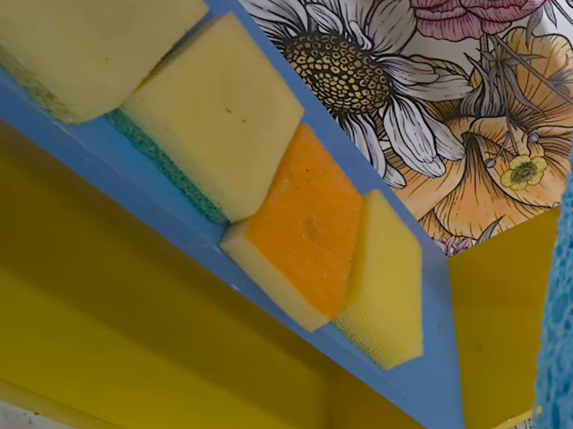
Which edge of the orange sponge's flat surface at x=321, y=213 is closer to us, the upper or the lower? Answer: The lower edge.
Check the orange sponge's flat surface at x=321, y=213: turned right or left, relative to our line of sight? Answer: Right.
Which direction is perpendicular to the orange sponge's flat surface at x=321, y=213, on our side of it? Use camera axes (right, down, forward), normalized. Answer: [0.77, -0.39, -0.50]
